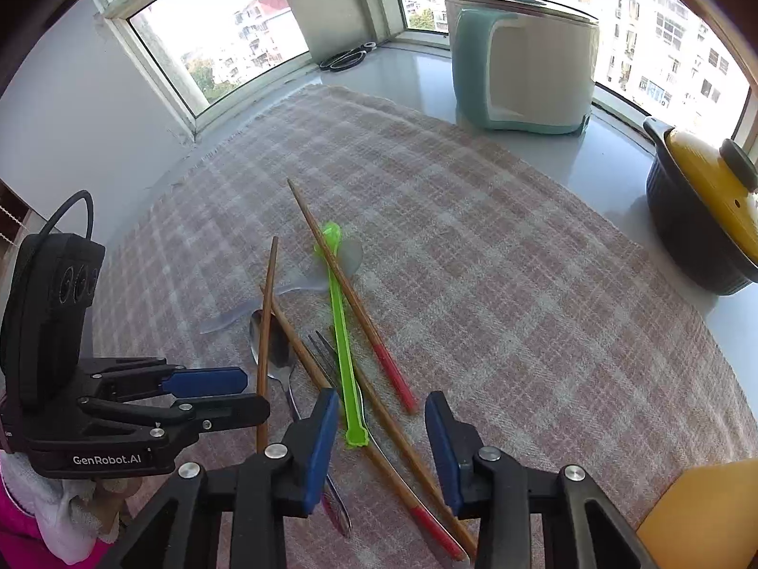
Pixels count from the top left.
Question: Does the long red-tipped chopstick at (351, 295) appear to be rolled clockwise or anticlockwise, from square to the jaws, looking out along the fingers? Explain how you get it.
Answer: Ends: upper (288, 178); lower (415, 413)
Axis, lower to upper (right, down, forward): [-0.46, -0.75, 0.48]
Fingers: [-0.01, -0.14, 0.99]
Result: Anticlockwise

